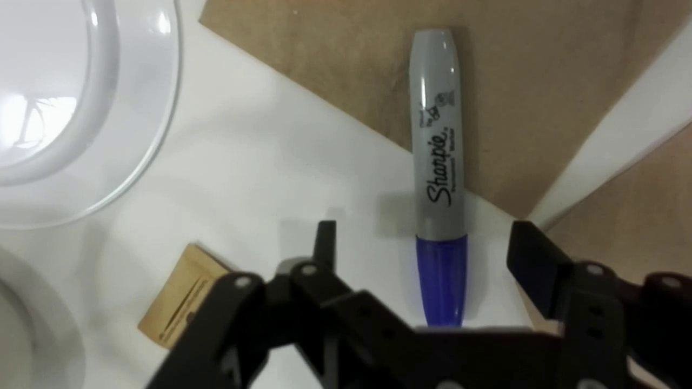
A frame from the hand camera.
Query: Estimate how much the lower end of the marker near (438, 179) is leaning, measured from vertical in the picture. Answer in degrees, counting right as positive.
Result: 2
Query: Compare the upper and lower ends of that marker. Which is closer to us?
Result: upper
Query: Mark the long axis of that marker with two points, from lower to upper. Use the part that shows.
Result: (443, 325) and (433, 29)
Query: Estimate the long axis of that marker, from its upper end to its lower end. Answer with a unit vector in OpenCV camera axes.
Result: [0.10, 0.96, 0.27]
